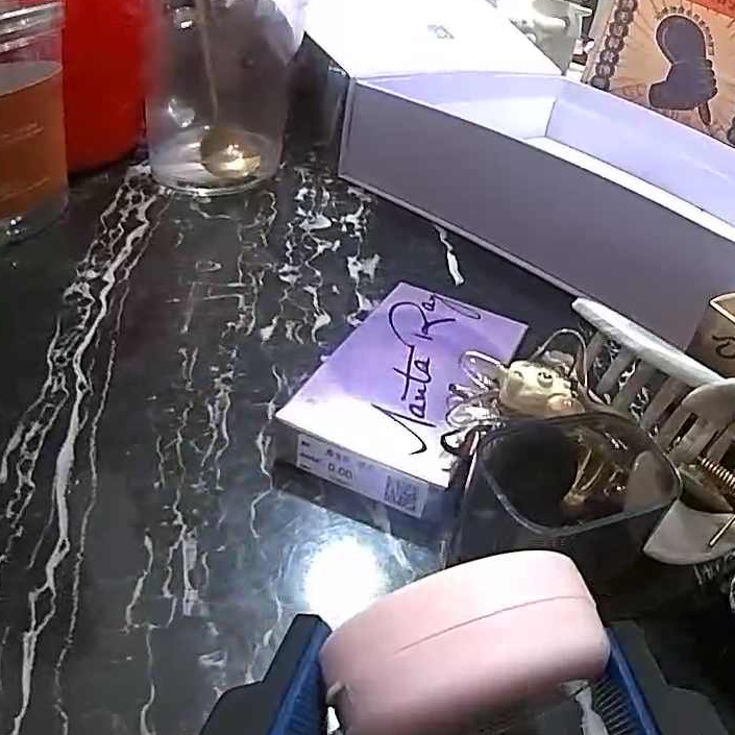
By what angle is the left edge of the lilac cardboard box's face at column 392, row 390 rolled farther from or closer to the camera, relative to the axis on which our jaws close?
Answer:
closer by 12°
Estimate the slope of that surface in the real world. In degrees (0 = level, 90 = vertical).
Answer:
1°
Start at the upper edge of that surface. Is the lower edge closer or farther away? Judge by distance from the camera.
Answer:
closer
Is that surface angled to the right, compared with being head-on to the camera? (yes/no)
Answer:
yes
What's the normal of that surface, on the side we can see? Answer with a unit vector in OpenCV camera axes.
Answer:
x=0.12, y=-0.78, z=-0.61
